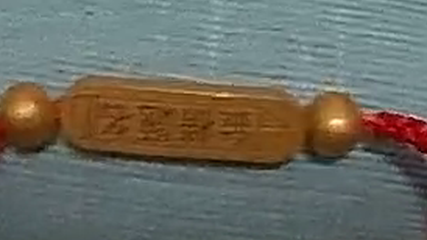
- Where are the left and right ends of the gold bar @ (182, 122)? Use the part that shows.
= (59, 114) and (306, 126)
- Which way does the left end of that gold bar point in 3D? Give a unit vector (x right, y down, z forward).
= x=-1.00, y=-0.05, z=-0.03
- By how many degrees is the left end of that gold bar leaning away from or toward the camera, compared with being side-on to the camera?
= 0 deg
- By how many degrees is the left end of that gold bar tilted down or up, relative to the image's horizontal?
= 3 deg up
